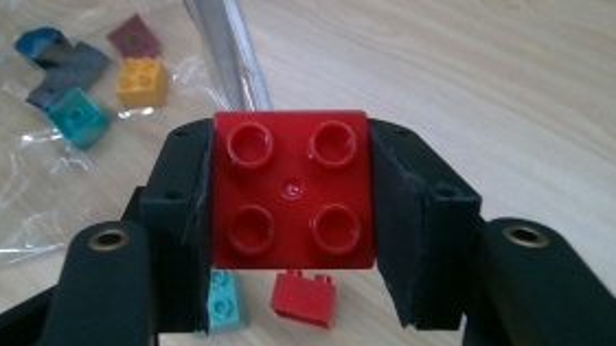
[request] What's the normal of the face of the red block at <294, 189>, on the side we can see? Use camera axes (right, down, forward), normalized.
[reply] x=0.03, y=-0.06, z=-1.00
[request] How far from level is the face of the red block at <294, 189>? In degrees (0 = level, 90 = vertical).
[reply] 21°.
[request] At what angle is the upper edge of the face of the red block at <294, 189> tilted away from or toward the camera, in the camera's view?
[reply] 2° away.
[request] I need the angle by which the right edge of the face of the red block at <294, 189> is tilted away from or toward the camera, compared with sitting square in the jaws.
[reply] 6° toward.
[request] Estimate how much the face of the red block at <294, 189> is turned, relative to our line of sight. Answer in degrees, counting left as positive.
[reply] 0
